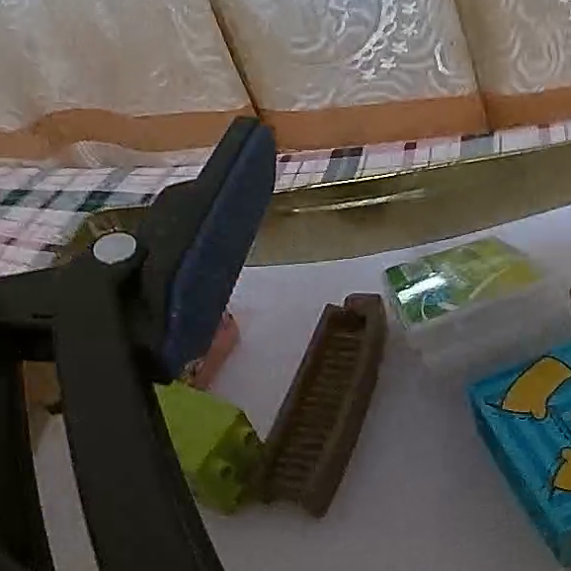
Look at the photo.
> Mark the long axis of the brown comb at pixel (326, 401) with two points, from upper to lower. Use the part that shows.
(363, 290) and (289, 509)
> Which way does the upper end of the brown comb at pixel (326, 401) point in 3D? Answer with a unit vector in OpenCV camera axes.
(0.33, -0.68, 0.65)
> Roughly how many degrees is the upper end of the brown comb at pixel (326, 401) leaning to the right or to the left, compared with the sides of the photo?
Right by 19°.
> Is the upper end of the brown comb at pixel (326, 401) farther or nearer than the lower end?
Farther.
